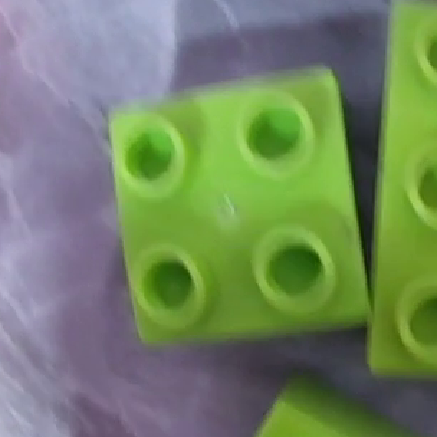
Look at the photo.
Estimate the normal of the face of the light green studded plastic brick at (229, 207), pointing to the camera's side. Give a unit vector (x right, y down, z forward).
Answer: x=-0.27, y=0.06, z=-0.96
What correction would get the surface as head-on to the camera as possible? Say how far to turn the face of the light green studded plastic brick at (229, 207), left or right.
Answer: turn it right by 15°
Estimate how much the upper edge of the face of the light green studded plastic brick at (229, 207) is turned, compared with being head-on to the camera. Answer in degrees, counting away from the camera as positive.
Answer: -2
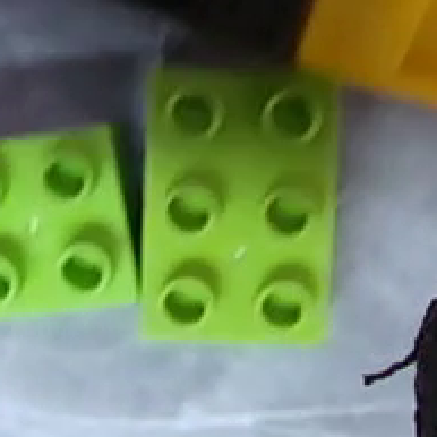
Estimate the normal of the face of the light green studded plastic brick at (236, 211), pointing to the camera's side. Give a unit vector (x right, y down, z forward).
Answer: x=-0.07, y=0.21, z=-0.98
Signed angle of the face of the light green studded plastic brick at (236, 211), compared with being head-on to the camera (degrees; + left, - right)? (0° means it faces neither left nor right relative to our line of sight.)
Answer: 3
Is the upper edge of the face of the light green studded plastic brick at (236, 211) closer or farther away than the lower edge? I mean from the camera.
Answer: closer
